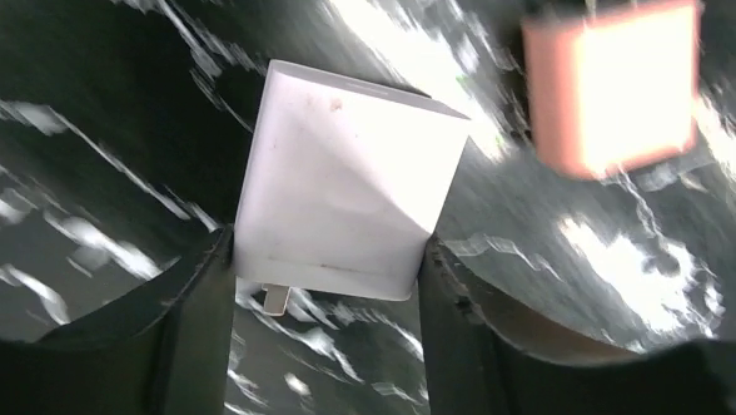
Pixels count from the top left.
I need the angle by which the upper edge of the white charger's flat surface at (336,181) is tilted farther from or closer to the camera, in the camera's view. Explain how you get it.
Normal (right, down, forward): [0.20, 0.38, -0.91]
Result: closer by 19 deg
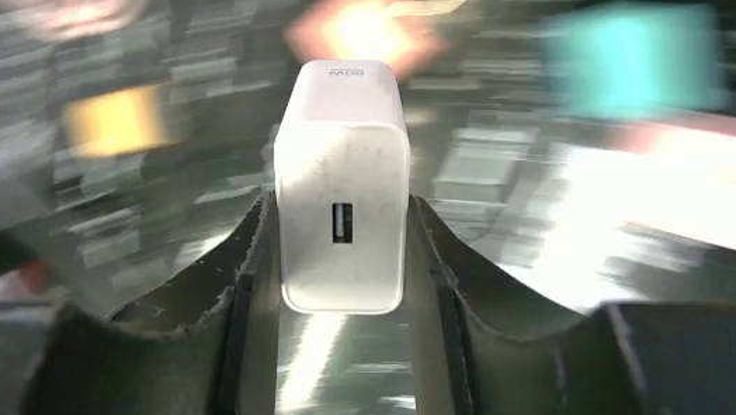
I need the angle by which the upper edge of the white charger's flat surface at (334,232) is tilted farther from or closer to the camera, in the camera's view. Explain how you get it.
Normal (right, down, forward): [0.00, 0.45, -0.89]
Result: closer by 30 deg
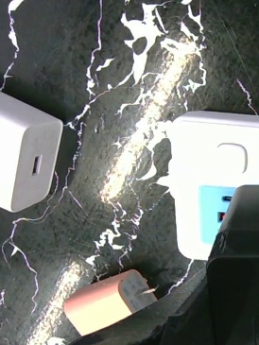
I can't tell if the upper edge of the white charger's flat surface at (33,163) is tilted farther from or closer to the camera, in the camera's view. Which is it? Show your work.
Normal (right, down, forward): [0.85, 0.41, -0.33]
Result: closer
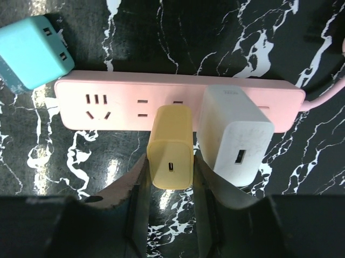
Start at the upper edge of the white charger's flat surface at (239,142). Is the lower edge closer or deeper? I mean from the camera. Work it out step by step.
Normal (right, down, forward): [0.10, 0.54, -0.83]
Result: deeper
